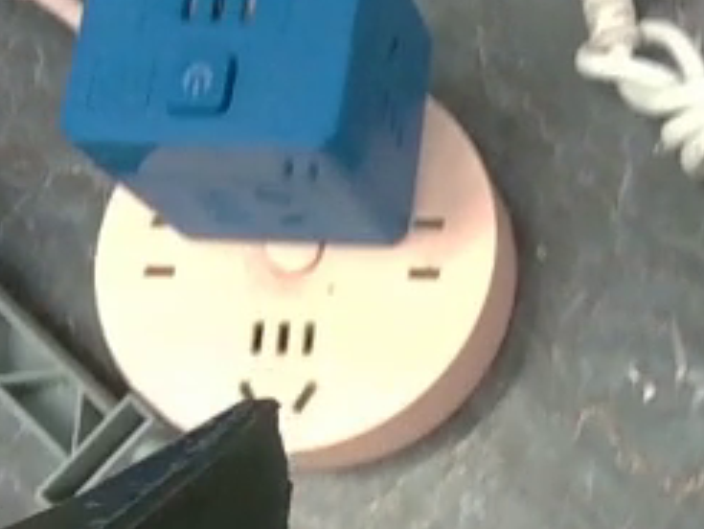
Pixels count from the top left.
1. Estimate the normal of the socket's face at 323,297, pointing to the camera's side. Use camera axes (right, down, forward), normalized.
x=-0.28, y=-0.30, z=-0.91
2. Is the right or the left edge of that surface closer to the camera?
Right
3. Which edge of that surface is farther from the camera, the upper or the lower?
Upper
